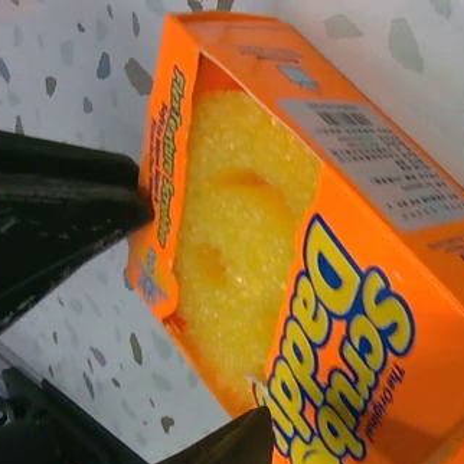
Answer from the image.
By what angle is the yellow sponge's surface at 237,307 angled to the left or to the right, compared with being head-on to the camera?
Left by 59 degrees
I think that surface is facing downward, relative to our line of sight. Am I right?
Yes
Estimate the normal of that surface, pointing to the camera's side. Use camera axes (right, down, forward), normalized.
[-0.84, 0.16, -0.53]
